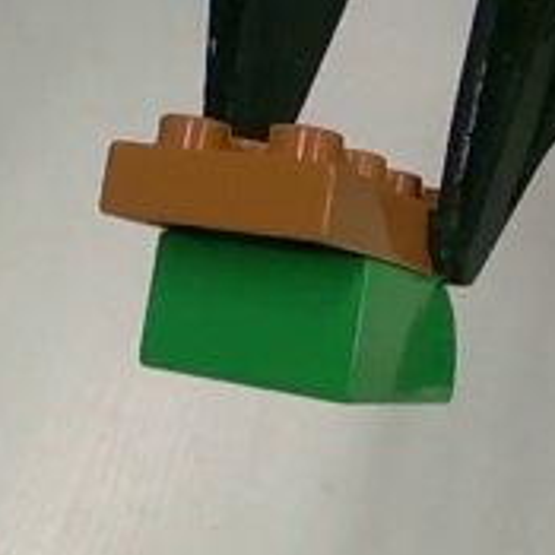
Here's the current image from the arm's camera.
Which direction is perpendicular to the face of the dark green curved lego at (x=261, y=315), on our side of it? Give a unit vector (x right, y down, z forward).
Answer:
[-0.38, 0.00, -0.93]
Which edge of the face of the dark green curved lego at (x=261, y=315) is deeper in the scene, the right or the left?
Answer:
the left edge
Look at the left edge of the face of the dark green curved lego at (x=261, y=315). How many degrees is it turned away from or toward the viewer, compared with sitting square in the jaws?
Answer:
21° away from the viewer
